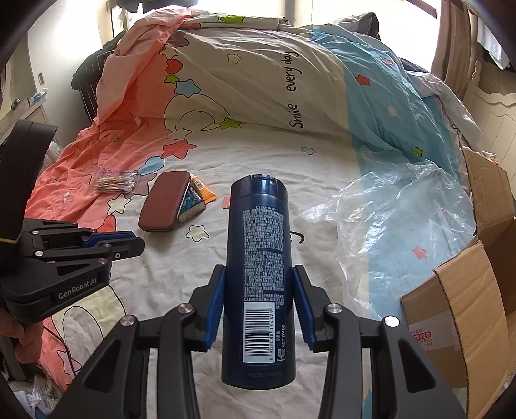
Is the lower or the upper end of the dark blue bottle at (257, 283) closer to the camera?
lower
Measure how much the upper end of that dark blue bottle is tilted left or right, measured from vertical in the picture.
left by 1°
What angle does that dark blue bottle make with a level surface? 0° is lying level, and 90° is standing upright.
6°
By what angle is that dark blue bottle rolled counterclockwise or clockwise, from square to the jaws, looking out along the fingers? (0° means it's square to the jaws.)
counterclockwise by 1°
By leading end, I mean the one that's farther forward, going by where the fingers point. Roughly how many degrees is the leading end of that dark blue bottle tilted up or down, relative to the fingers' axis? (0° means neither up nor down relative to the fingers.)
up by 46°
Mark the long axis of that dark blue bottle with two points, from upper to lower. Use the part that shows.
(256, 174) and (258, 389)
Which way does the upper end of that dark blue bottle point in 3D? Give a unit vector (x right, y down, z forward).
[-0.01, -0.84, 0.54]
